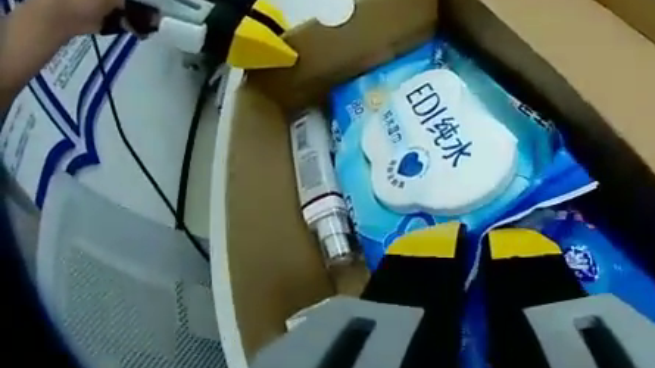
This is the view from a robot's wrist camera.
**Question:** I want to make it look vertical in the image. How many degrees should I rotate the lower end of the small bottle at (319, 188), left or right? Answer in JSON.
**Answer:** {"turn": "left", "degrees": 13}

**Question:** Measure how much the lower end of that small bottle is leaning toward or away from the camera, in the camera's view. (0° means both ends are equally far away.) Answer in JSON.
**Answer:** {"direction": "toward", "degrees": 34}

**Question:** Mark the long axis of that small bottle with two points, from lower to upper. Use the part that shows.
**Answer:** (341, 263) and (304, 110)

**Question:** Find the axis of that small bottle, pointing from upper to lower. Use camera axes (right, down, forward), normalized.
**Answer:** (0.19, 0.82, -0.53)

